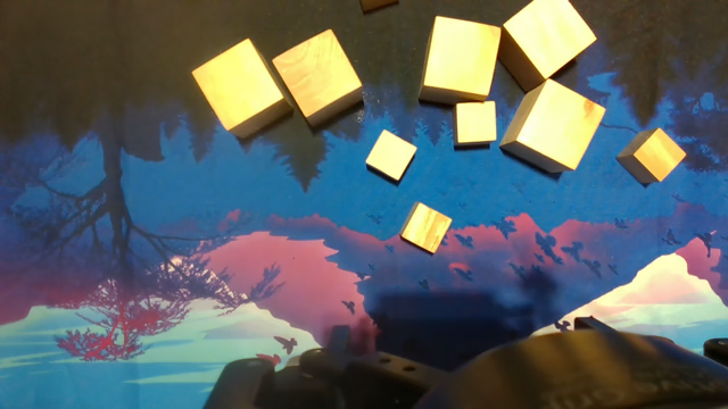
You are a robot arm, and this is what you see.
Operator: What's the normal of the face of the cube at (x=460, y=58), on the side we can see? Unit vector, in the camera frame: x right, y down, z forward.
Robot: x=-0.02, y=0.04, z=-1.00
